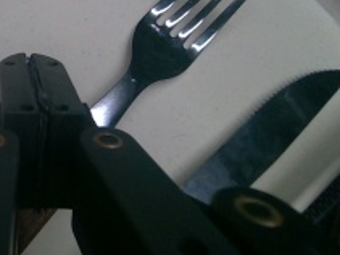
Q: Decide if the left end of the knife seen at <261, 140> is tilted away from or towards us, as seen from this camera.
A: Towards.
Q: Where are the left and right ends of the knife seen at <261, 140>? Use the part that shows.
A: <195, 200> and <338, 71>
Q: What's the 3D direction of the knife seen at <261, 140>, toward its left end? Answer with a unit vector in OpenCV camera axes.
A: [-0.62, 0.52, -0.59]
